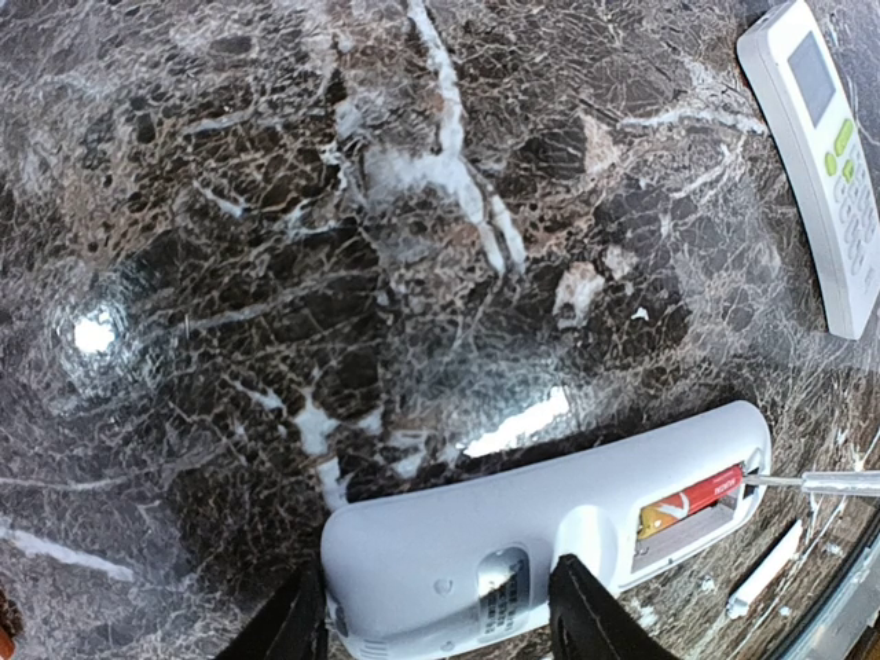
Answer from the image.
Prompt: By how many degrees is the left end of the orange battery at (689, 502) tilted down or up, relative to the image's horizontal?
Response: Down by 26°.

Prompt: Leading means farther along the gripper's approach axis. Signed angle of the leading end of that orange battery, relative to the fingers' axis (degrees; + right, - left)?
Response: 71

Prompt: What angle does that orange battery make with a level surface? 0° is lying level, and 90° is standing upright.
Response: 1°.

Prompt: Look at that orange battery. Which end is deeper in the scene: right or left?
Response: Right.

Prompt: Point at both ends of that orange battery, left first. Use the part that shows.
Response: (634, 527) and (743, 473)

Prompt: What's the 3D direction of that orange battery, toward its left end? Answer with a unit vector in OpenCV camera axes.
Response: [-0.94, 0.12, -0.32]

